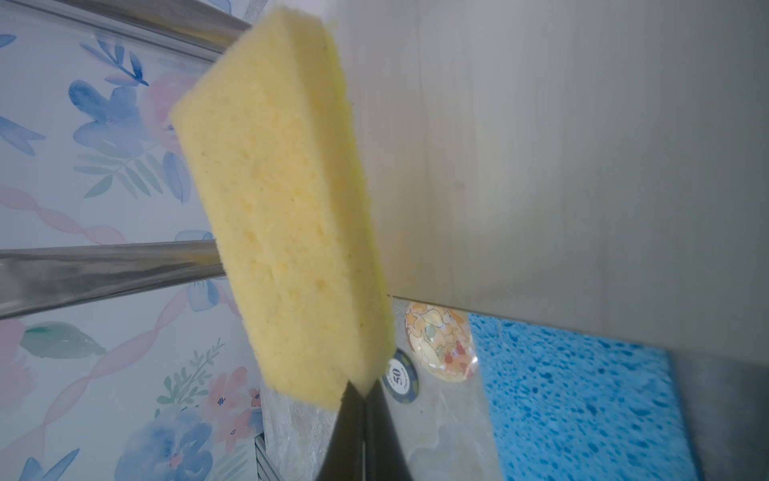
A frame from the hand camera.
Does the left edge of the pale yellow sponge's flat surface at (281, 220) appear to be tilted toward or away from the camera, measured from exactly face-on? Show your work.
Normal (right, down, forward): x=-0.47, y=0.29, z=-0.83
Result: away

